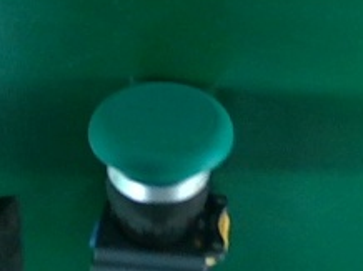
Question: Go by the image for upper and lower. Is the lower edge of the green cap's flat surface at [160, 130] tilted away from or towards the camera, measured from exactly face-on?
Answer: Towards.

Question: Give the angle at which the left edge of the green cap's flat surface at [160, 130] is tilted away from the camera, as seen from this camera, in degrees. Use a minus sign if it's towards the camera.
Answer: 1

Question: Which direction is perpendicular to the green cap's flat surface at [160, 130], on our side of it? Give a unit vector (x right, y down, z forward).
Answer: x=0.00, y=-0.63, z=-0.78

